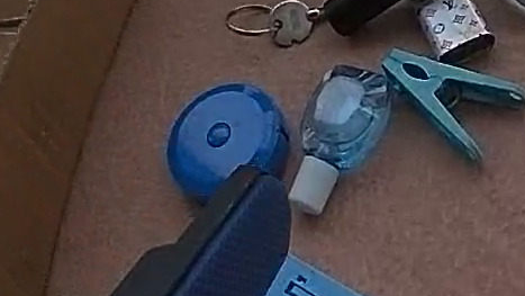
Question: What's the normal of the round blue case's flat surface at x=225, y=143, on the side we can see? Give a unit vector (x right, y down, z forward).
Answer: [-0.42, -0.49, -0.77]

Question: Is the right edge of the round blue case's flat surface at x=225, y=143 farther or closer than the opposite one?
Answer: closer

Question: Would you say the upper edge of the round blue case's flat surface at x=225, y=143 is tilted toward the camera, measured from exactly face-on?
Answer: nope

